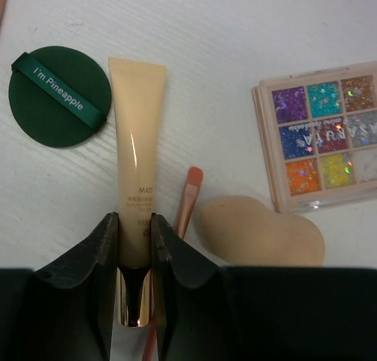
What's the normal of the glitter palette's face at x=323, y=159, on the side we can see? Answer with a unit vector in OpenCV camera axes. x=0.23, y=-0.01, z=-0.97
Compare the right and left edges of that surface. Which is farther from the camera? Right
